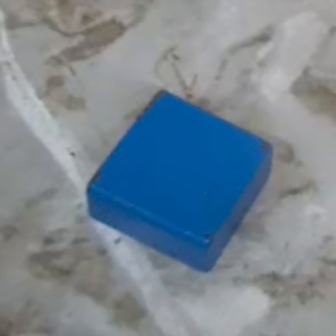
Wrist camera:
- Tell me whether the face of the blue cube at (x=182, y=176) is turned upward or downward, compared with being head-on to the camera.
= Up.
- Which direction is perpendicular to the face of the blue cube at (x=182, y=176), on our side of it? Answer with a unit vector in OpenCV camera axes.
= (-0.05, -0.47, -0.88)
